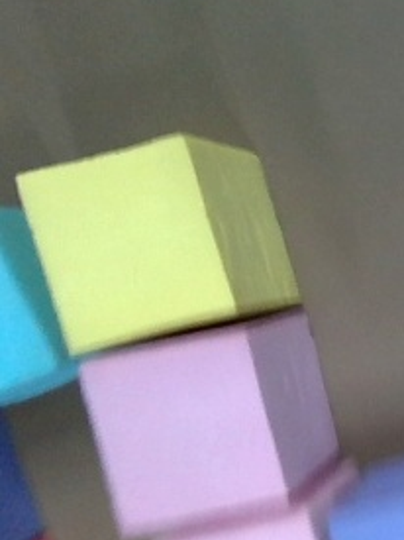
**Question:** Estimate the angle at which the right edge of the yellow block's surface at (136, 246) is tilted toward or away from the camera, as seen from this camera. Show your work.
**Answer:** Normal (right, down, forward): (-0.45, 0.01, -0.89)
Result: 31° toward the camera

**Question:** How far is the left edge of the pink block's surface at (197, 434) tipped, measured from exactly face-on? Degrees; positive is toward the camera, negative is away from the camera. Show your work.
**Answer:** Normal (right, down, forward): (-0.44, 0.01, -0.90)
Result: -27

